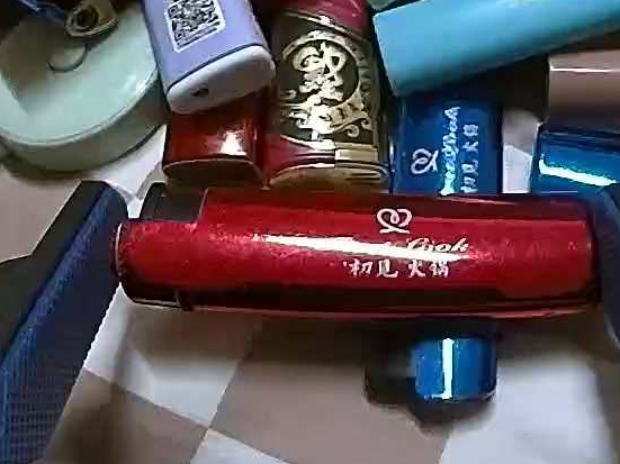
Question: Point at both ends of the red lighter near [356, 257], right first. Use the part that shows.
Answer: [595, 249] and [116, 245]

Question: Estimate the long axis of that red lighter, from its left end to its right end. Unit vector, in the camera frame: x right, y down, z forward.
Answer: (1.00, 0.02, -0.07)

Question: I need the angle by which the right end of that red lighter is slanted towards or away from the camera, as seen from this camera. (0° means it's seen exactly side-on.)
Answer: 0°.

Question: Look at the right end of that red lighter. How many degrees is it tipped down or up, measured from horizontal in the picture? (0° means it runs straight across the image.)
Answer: 1° down.

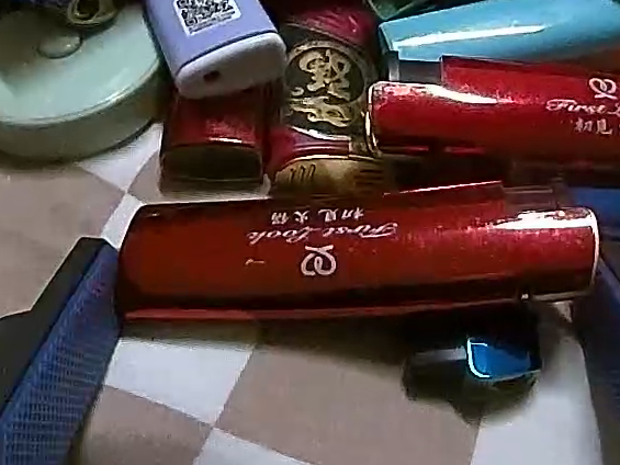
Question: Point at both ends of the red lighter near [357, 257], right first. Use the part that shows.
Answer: [597, 231] and [115, 266]

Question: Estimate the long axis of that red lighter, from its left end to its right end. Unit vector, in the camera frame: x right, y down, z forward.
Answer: (0.99, -0.07, -0.15)

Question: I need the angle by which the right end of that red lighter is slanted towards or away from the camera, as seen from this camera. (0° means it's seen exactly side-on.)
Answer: 6° towards.

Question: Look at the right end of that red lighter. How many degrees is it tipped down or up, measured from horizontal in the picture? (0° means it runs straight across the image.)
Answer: 4° up.

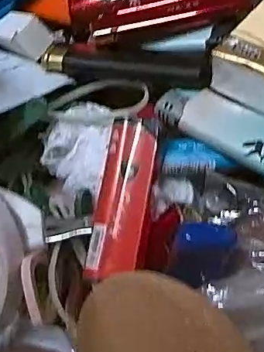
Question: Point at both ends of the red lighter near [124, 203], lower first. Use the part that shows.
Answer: [110, 284] and [136, 120]

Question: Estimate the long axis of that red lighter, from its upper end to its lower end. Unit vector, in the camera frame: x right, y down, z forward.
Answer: (-0.14, 0.97, -0.20)

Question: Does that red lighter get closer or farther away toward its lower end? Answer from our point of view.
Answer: Closer.

